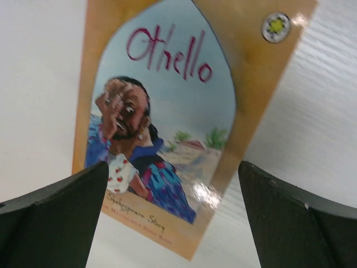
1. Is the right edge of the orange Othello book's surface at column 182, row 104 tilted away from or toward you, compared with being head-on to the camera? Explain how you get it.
Normal (right, down, forward): x=-0.30, y=0.35, z=-0.89
Result: Toward me
